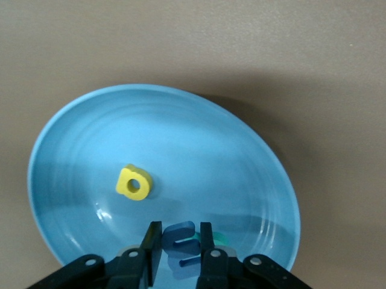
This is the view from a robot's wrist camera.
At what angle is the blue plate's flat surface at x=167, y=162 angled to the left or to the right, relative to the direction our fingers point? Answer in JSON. {"direction": "left", "degrees": 10}
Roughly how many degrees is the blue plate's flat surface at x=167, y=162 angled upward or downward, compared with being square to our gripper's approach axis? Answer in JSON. {"direction": "down", "degrees": 15}
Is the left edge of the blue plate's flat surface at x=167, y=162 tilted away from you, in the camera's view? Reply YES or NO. YES
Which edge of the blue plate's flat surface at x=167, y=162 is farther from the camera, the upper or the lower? Lower.
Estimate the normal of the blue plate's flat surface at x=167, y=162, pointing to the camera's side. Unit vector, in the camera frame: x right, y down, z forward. x=-0.17, y=0.33, z=-0.93
